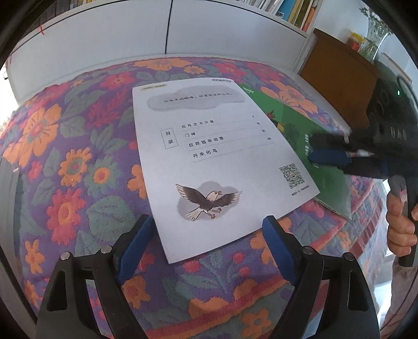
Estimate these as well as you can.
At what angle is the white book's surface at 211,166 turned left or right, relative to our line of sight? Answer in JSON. {"direction": "right", "degrees": 12}
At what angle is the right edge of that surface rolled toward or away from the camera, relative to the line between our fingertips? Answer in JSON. {"direction": "away", "degrees": 8}
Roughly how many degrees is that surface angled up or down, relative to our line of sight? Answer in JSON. {"direction": "up", "degrees": 33}
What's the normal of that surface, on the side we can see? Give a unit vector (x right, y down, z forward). x=0.16, y=-0.52, z=-0.84
